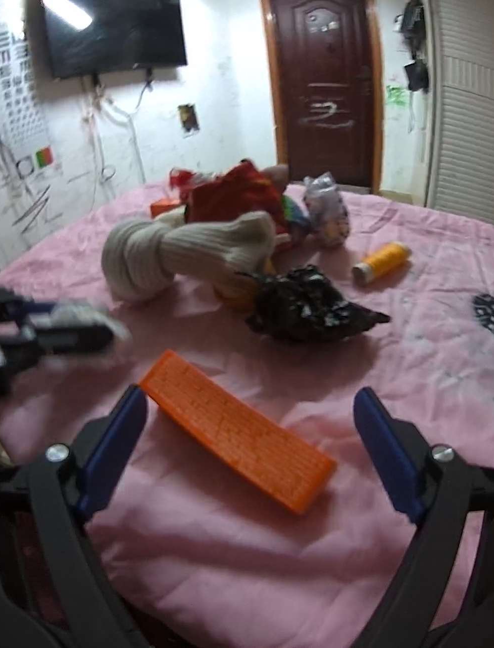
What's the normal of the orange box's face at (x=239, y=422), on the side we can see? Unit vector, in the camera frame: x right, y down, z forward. [-0.24, -0.57, -0.79]
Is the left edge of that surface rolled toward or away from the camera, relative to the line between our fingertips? away from the camera
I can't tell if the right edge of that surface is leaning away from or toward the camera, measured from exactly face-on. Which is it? toward the camera
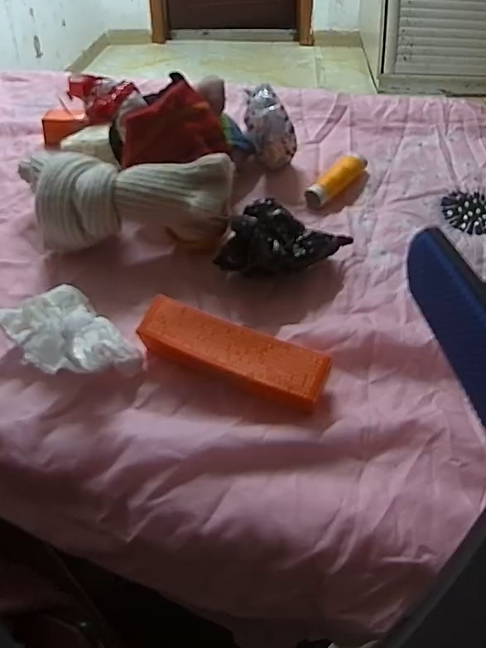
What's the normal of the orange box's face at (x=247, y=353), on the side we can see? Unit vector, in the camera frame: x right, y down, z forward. [-0.08, -0.45, -0.89]
